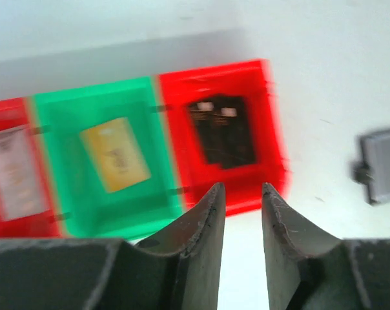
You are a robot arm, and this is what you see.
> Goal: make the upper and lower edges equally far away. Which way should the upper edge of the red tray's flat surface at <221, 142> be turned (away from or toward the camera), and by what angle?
Turn it 1 deg away from the camera.
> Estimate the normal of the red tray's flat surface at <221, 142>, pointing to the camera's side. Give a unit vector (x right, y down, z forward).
(-0.03, 0.06, -1.00)
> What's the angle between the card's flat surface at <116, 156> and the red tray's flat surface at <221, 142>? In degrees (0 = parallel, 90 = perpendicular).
1 deg.
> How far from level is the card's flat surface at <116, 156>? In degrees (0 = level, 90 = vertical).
1 deg.
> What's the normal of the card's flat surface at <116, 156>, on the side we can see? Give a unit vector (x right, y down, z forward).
(-0.02, 0.05, -1.00)
